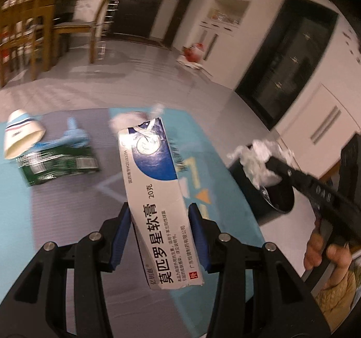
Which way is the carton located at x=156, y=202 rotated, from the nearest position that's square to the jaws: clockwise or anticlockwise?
anticlockwise
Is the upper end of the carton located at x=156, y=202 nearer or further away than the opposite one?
further away
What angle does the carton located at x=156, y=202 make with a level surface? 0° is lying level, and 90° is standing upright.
11 deg
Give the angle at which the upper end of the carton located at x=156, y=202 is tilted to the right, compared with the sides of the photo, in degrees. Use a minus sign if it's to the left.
-14
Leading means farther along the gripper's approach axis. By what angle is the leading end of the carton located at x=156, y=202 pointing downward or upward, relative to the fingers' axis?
upward by 54 deg
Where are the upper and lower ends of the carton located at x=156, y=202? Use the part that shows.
x=135, y=110 and x=179, y=291
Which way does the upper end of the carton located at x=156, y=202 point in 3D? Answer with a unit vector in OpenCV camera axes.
x=-0.28, y=-0.91, z=0.30
